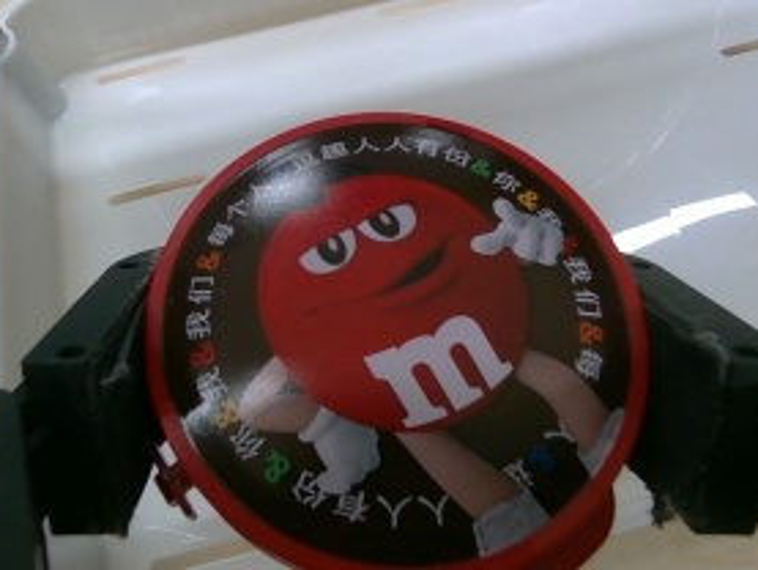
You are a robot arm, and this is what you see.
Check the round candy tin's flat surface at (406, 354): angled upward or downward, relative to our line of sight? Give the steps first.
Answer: Normal (right, down, forward): x=0.07, y=-0.39, z=-0.92
Result: up
